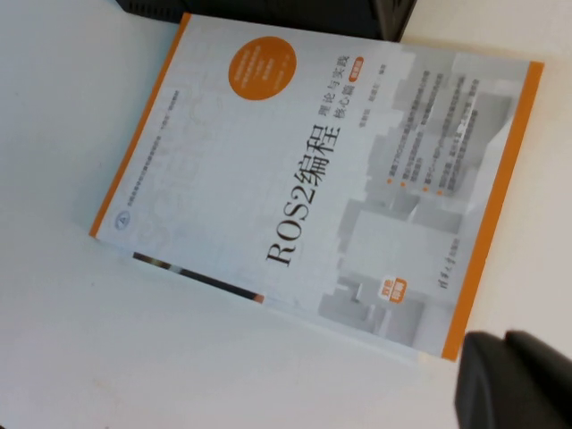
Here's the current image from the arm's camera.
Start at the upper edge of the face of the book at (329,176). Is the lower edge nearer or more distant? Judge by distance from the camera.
Nearer.
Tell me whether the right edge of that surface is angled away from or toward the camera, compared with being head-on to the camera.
Toward.
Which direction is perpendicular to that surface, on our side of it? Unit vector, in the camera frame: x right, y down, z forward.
(-0.29, -0.28, -0.92)
